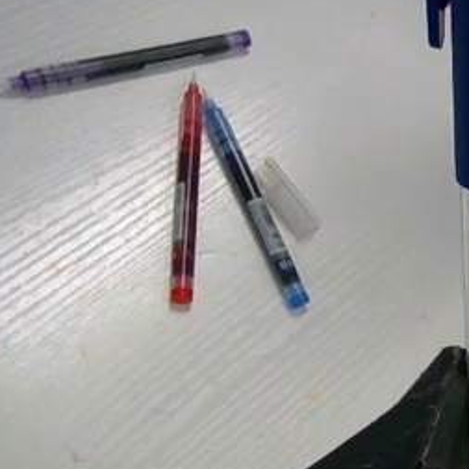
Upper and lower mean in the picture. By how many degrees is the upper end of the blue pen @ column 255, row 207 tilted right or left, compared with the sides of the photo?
Left by 25 degrees

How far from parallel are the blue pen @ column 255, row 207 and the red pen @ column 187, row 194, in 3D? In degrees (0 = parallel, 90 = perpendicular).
25 degrees

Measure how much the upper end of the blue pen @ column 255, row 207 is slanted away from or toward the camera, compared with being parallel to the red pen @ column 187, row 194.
Toward the camera by 6 degrees

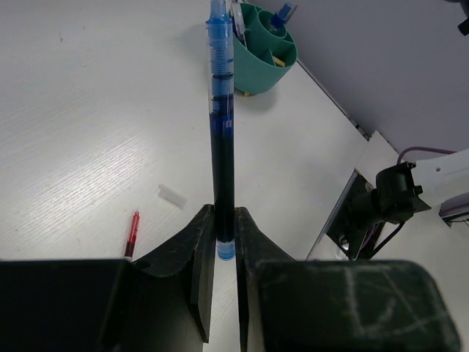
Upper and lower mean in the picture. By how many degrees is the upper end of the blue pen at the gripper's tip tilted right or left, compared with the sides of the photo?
Left by 1 degree

